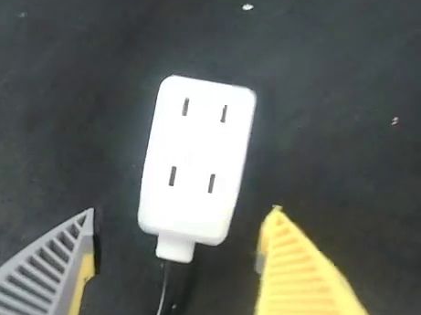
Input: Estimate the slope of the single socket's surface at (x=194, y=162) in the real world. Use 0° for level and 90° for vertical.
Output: 1 deg
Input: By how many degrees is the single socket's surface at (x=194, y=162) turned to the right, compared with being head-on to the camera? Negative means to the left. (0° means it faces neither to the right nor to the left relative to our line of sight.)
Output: 2
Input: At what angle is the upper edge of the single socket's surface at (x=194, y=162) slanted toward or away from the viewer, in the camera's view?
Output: 1 deg away
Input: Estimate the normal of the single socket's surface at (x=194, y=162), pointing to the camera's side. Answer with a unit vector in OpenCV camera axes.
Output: x=0.06, y=-0.03, z=-1.00
